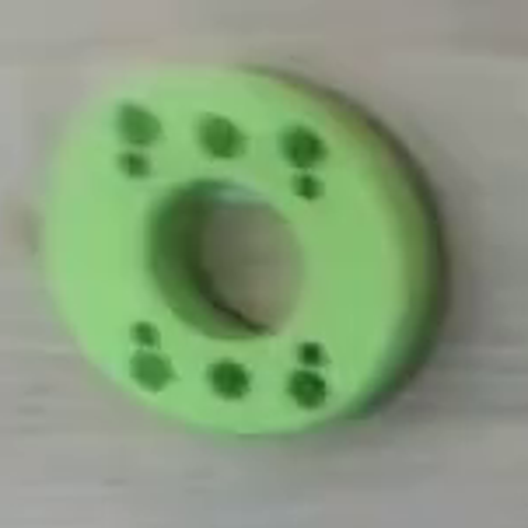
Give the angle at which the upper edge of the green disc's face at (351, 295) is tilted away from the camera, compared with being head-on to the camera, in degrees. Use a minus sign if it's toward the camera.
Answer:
-6
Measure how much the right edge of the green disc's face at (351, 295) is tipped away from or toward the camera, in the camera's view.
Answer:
toward by 25°
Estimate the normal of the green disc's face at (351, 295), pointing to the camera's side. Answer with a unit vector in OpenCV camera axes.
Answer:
x=-0.46, y=0.08, z=-0.88
